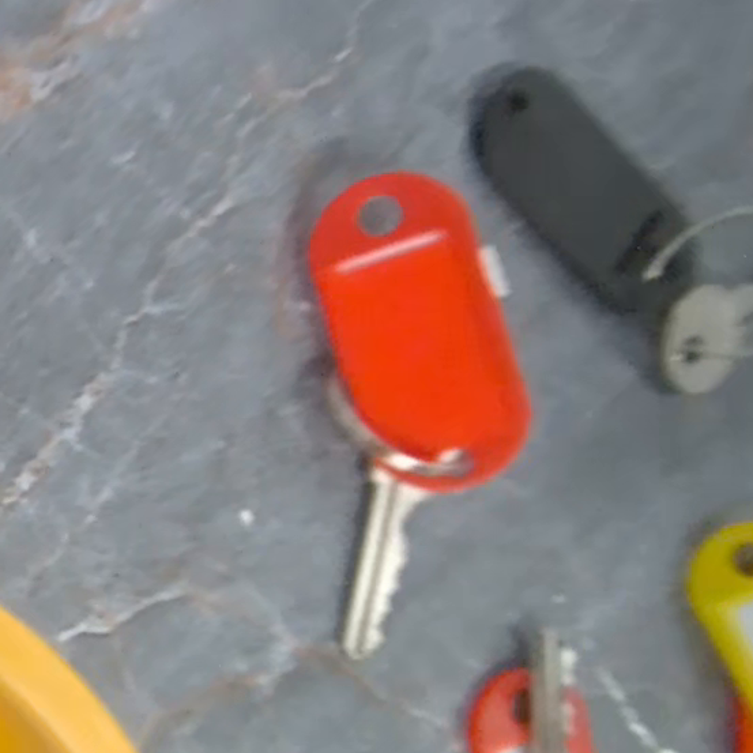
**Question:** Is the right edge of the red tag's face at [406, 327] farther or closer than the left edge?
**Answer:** farther

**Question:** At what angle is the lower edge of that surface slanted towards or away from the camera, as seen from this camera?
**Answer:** 5° towards the camera

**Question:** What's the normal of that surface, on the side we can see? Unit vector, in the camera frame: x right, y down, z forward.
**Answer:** [0.13, -0.05, -0.99]

